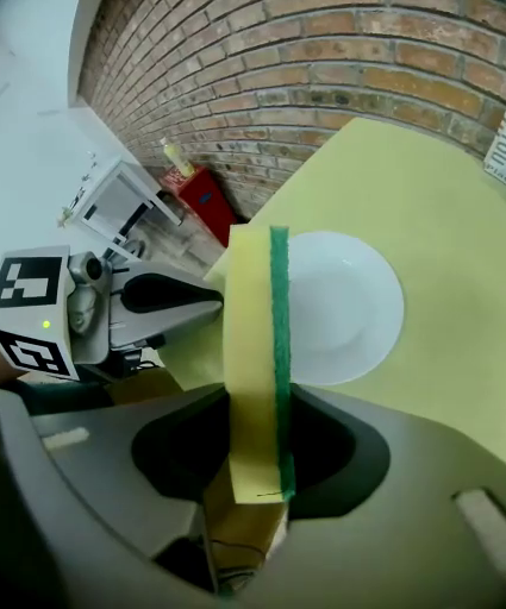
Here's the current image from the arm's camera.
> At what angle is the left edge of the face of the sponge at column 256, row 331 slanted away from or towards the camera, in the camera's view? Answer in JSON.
{"direction": "away", "degrees": 3}
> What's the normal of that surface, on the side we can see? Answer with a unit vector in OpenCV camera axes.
x=-0.06, y=-0.22, z=-0.97
